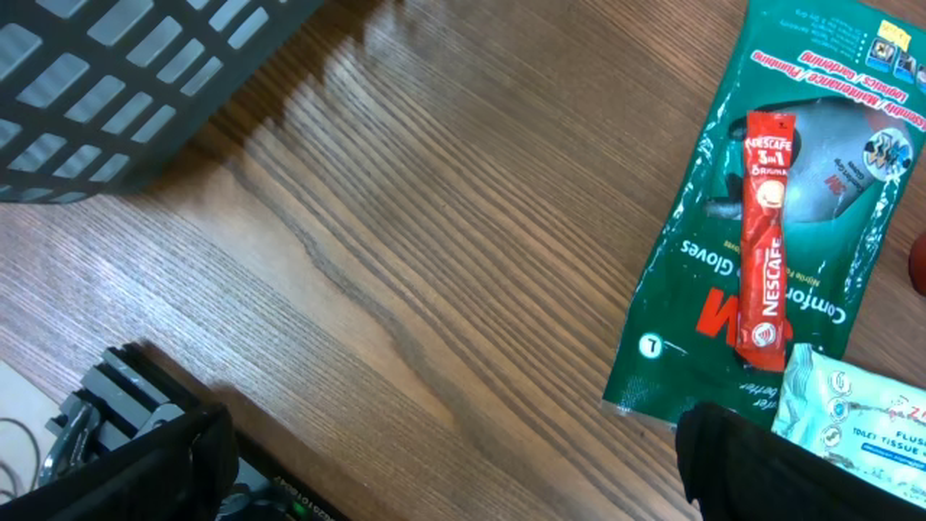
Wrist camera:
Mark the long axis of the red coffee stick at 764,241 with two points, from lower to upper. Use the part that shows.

759,369 and 767,110

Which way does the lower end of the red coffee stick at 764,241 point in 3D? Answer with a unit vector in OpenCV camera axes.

[-0.08, 0.99, -0.07]

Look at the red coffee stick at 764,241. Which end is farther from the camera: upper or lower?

Upper.

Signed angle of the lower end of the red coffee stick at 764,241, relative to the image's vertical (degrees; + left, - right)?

2

